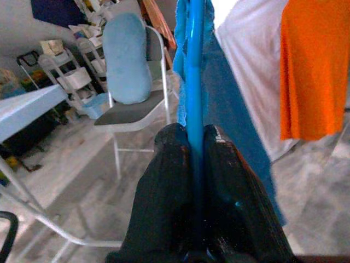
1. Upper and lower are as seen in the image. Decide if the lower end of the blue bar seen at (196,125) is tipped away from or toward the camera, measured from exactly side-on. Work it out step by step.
Ends: lower (199,250); upper (192,0)
Axis, upper to lower (right, down, forward): x=0.00, y=0.96, z=-0.29
Result: toward
